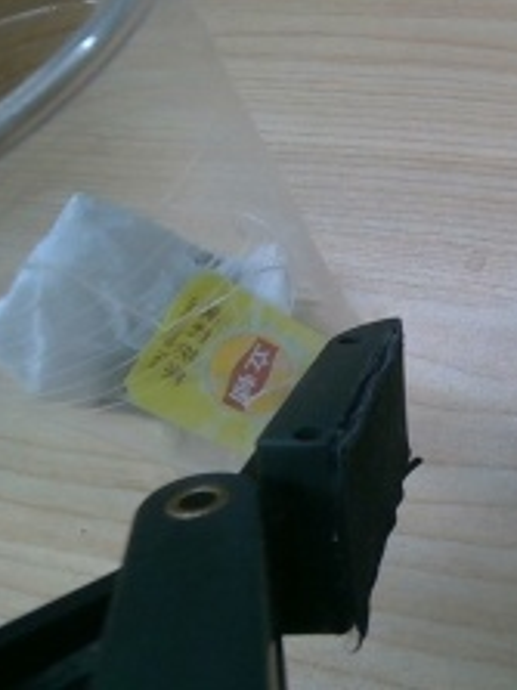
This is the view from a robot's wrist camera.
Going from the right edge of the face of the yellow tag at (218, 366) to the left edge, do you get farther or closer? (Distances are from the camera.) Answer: Closer
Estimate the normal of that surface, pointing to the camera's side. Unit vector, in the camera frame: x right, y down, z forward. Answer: (0.30, 0.02, -0.95)
